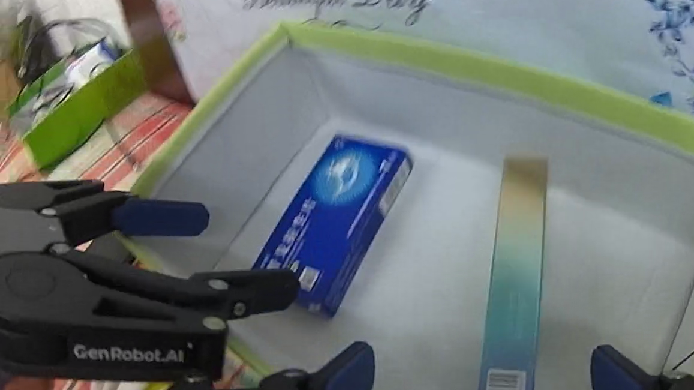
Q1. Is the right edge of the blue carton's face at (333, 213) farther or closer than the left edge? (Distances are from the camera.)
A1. Closer

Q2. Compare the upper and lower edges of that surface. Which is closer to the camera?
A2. The lower edge

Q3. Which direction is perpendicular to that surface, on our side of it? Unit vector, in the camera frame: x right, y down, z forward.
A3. [-0.33, -0.54, -0.77]

